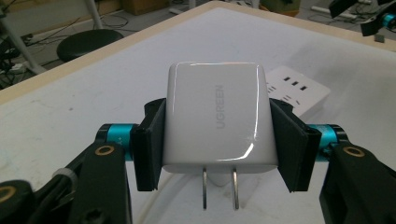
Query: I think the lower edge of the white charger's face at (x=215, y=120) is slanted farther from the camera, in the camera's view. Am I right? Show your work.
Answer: Normal (right, down, forward): x=-0.01, y=-0.42, z=-0.91
Result: No.
